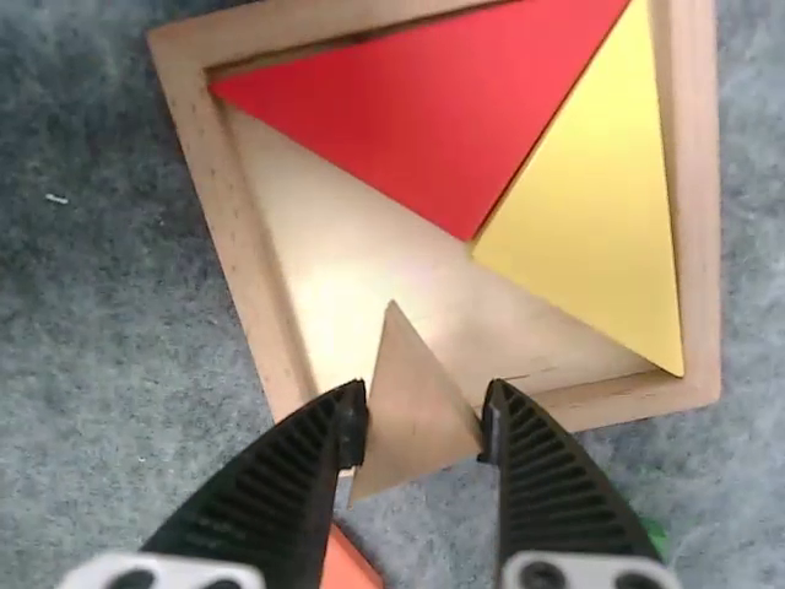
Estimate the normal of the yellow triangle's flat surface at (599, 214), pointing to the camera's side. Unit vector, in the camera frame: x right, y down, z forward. (0.04, 0.35, -0.94)
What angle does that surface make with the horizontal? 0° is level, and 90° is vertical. 1°
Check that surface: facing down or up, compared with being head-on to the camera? down
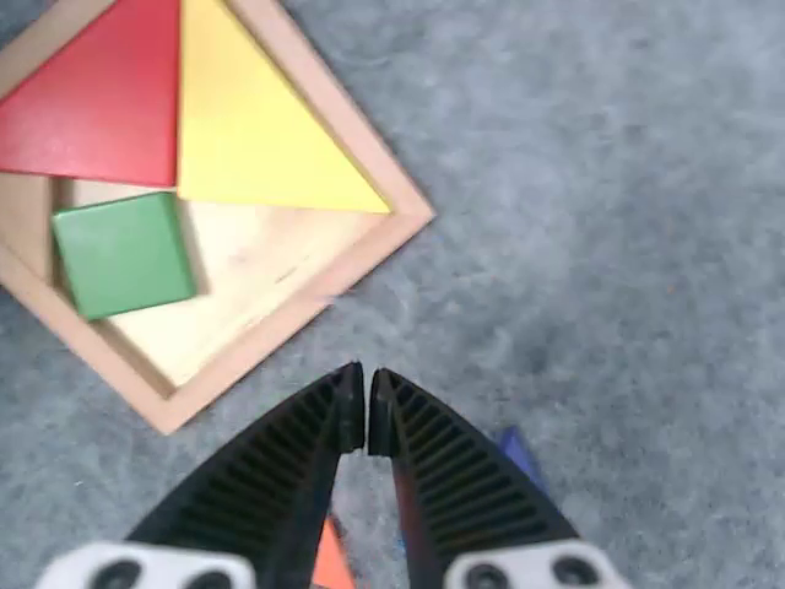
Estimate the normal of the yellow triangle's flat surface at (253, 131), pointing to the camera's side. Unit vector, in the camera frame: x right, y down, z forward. (0.12, 0.19, -0.97)
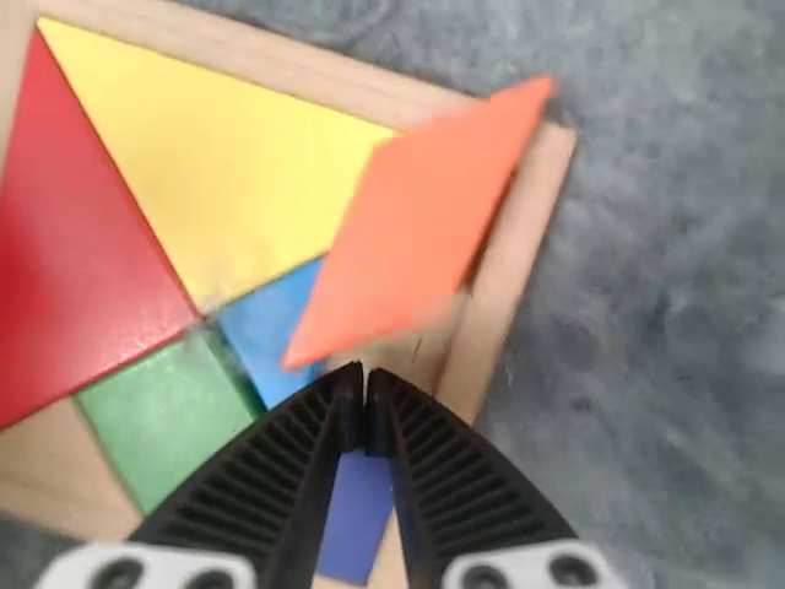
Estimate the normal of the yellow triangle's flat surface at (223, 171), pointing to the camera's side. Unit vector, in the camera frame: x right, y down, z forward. (-0.08, 0.14, -0.99)
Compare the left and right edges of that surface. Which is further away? left
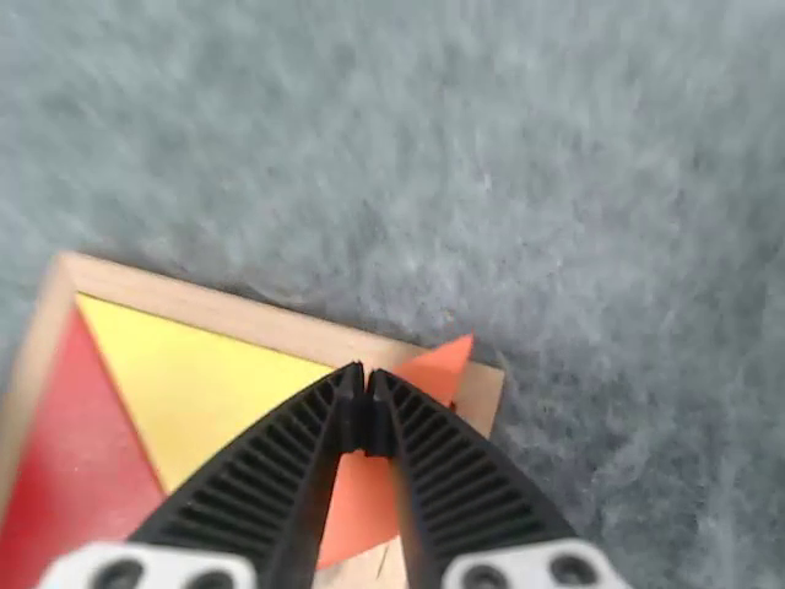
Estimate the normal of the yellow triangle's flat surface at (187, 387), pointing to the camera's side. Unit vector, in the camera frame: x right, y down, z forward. (-0.12, -0.14, -0.98)
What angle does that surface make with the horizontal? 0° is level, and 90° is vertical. 1°
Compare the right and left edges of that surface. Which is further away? left
